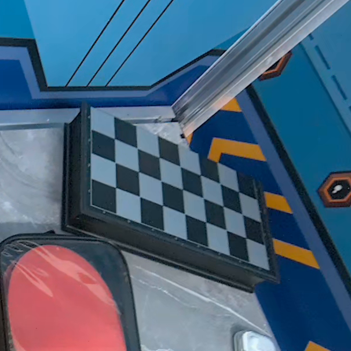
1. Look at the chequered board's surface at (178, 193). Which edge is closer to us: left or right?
the left edge
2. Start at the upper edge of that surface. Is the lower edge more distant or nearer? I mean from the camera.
nearer
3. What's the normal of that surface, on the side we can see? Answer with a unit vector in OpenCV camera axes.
[0.69, -0.52, -0.50]
